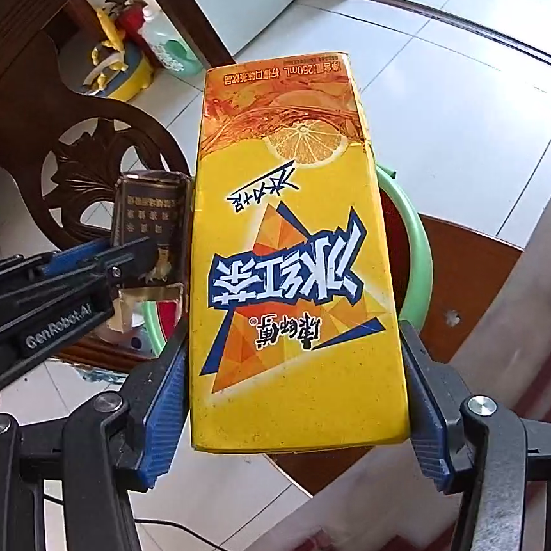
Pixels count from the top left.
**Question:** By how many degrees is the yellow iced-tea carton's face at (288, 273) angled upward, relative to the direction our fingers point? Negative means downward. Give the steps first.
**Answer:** Normal (right, down, forward): (-0.14, -0.33, -0.93)
Fingers: (0.04, -0.38, 0.93)
Result: 42

